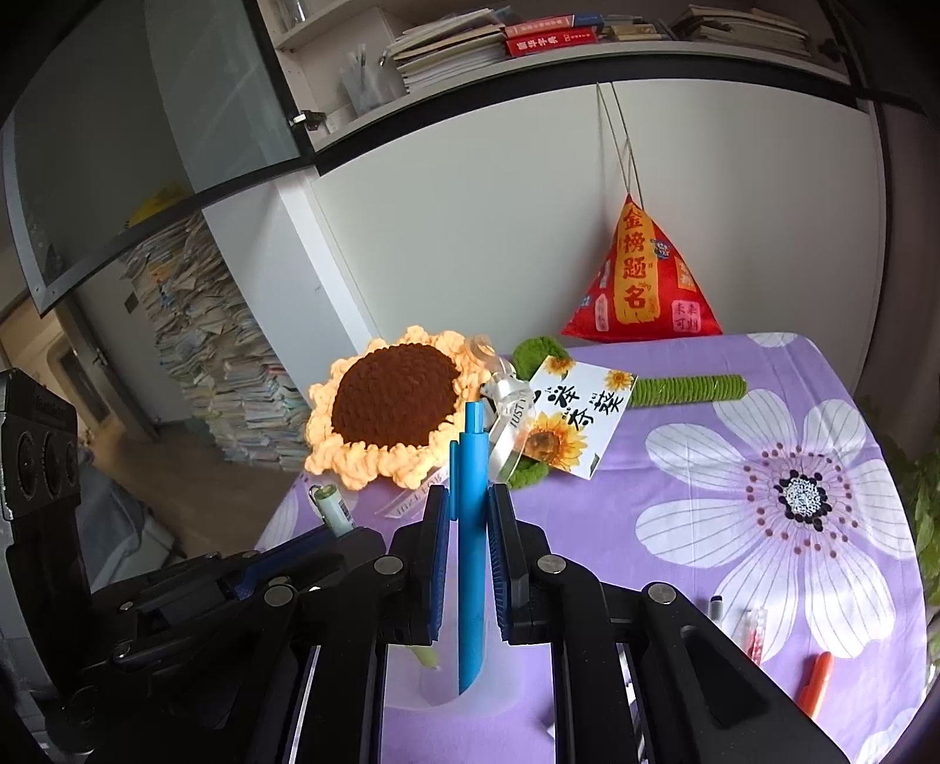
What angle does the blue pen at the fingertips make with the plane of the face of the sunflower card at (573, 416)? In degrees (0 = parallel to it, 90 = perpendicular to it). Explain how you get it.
Ends: upper (474, 401); lower (469, 692)
Axis, lower to upper (right, down, forward): [0.01, -1.00, 0.04]
Other normal: [-0.28, -0.71, -0.65]
Result: 43°.
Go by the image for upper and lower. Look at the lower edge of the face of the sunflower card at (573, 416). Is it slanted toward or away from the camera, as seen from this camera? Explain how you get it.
Normal (right, down, forward): [-0.28, -0.71, -0.65]
Result: Toward.
